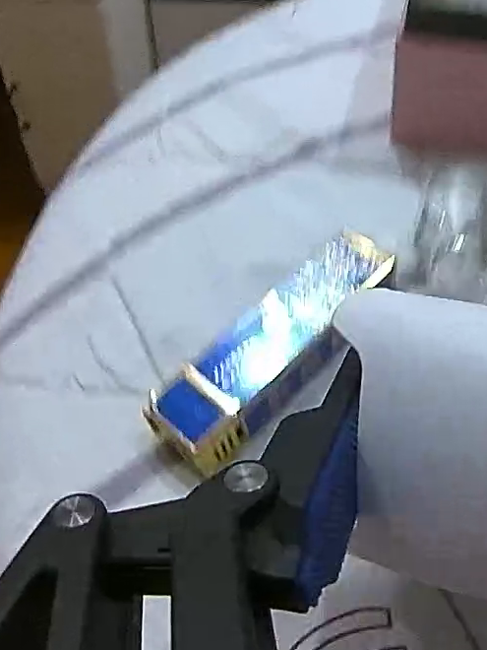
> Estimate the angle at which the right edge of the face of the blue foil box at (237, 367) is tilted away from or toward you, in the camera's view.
5 deg toward.
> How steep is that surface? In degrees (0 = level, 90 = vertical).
6 deg.
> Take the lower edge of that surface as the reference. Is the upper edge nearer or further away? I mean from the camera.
Further away.
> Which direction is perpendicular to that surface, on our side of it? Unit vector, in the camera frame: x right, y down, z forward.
[-0.06, -0.61, -0.79]
